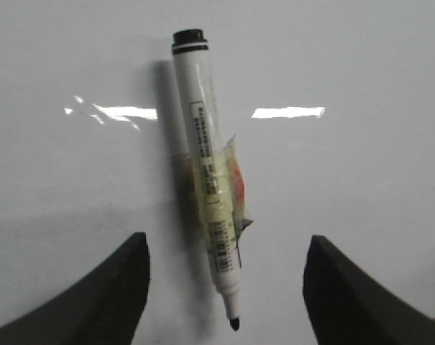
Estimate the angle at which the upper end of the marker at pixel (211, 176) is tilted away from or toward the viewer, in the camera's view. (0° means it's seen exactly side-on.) 13° toward the viewer
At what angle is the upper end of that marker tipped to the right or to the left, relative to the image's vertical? 9° to the left
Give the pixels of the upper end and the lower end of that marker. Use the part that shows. (187, 29) and (236, 330)
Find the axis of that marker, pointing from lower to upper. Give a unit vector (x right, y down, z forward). (-0.15, -0.97, -0.18)
